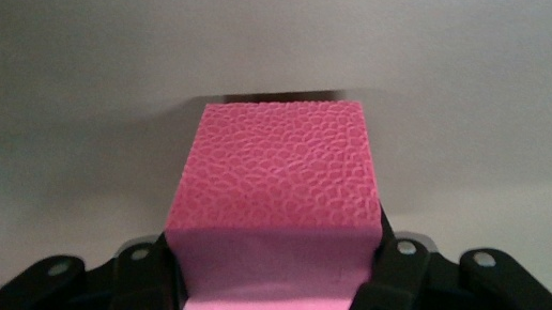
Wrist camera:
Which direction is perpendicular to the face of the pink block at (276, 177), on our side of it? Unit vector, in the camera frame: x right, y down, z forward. x=-0.05, y=-0.73, z=-0.68
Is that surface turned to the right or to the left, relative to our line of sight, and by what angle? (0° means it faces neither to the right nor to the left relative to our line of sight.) 4° to the left
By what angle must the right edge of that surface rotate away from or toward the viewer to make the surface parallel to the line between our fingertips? 0°
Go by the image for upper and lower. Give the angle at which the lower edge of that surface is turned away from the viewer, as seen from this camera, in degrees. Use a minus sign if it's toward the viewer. -44
